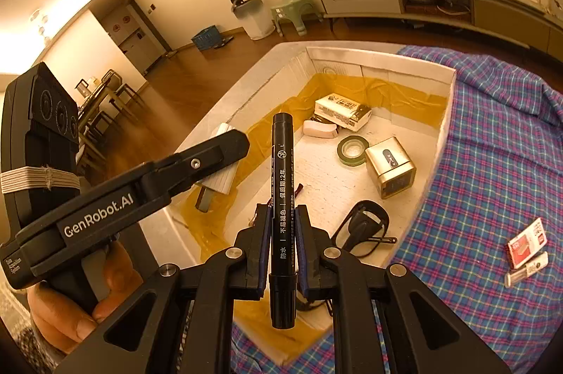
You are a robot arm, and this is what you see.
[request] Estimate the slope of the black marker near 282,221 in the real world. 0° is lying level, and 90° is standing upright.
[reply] 14 deg
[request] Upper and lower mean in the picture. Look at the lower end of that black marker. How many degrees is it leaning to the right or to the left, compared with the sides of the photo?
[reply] 1 deg right
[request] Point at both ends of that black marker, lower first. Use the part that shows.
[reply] 284,328 and 281,112
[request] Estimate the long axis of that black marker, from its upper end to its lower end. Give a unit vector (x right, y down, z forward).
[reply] (0.01, 0.97, -0.25)
